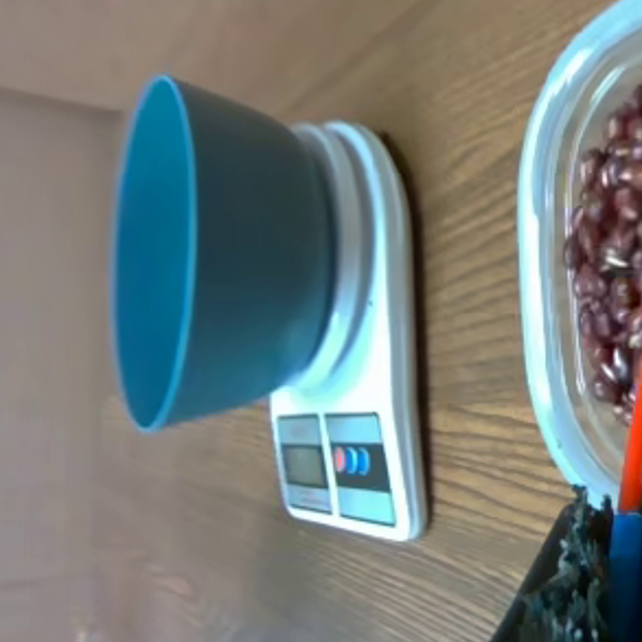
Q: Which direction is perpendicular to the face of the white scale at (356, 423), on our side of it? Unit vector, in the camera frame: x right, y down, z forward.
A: (-0.92, 0.07, -0.38)
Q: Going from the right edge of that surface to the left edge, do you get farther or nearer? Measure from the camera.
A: Farther.
